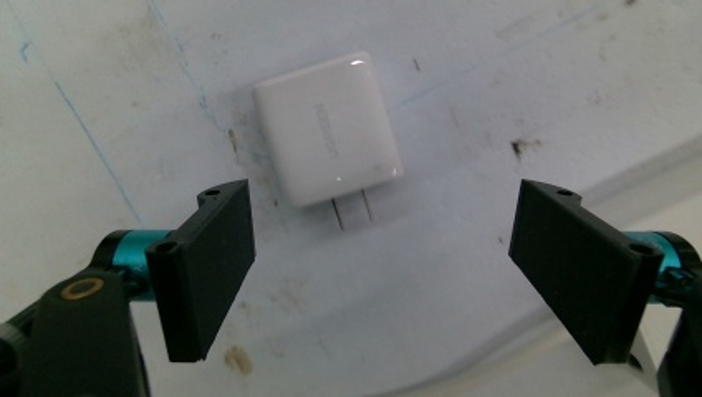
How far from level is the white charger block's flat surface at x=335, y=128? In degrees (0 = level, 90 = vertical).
2 deg
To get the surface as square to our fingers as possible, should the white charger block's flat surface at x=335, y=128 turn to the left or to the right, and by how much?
Turn it 1 deg to the left
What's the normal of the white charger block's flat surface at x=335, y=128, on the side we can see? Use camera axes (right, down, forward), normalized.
[0.02, 0.11, -0.99]
